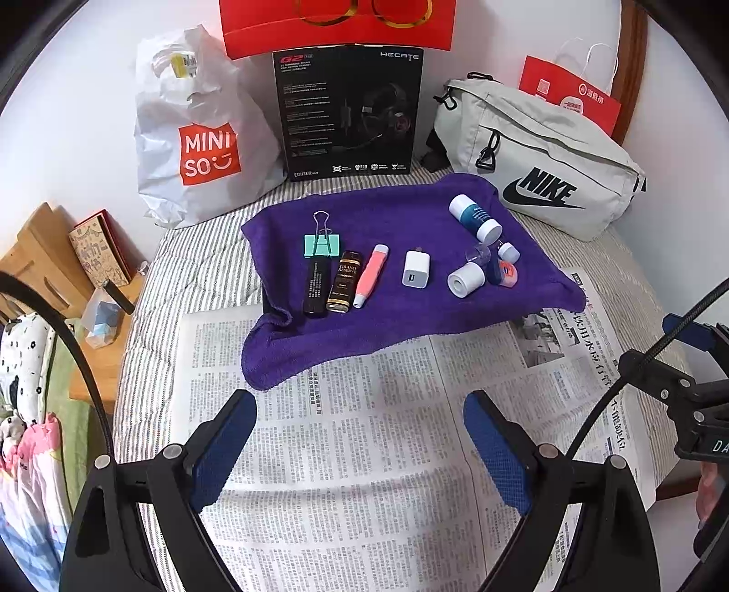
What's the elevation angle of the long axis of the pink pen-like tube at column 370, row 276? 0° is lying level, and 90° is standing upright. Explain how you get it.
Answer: Ends: upper column 384, row 244; lower column 355, row 307
Axis, lower to upper (right, down, forward): x=0.34, y=-0.77, z=0.53
Up: x=0.01, y=-0.62, z=-0.78
Result: 4°
